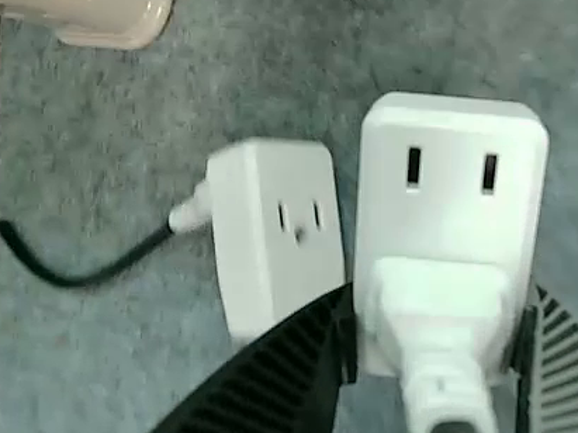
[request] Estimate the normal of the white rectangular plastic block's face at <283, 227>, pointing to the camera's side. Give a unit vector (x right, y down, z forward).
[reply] (0.66, -0.07, -0.75)
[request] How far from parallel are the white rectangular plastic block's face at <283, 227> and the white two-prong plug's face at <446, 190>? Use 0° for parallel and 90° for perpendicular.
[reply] 64 degrees
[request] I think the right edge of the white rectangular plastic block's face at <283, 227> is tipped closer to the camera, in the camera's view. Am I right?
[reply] no
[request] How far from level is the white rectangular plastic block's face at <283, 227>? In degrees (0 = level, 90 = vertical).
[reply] 82 degrees
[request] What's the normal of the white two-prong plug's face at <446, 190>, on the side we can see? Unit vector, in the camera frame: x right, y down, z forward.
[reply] (-0.30, 0.35, -0.89)
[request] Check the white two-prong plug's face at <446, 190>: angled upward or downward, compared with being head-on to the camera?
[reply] down
